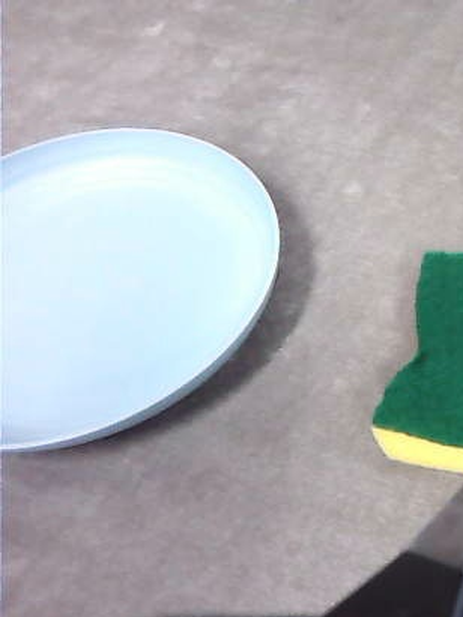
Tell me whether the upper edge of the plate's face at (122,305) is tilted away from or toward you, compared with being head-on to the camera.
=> Away.
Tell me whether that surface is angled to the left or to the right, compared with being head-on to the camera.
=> Left.
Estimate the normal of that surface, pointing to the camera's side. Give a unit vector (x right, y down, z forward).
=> [-0.28, -0.59, -0.75]
